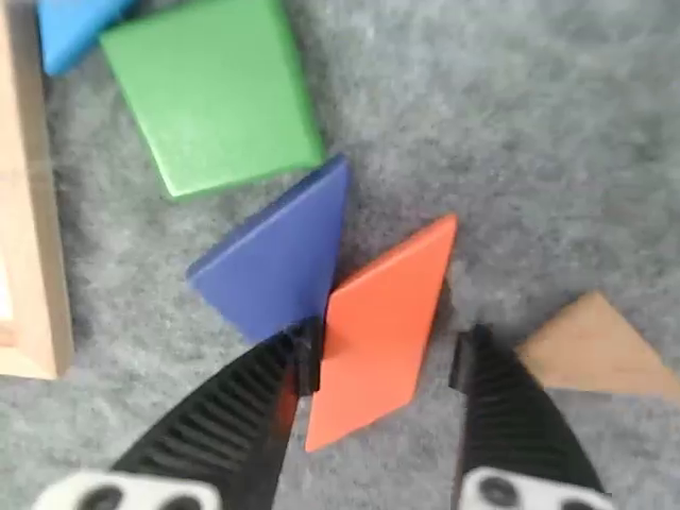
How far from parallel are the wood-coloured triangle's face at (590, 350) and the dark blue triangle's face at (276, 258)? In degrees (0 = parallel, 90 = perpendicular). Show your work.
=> Normal (right, down, forward): x=-0.02, y=0.42, z=-0.91
Other normal: x=0.02, y=0.51, z=-0.86
Result: 6°
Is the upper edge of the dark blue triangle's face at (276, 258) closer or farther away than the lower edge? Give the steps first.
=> Normal (right, down, forward): x=0.02, y=0.51, z=-0.86
Result: closer
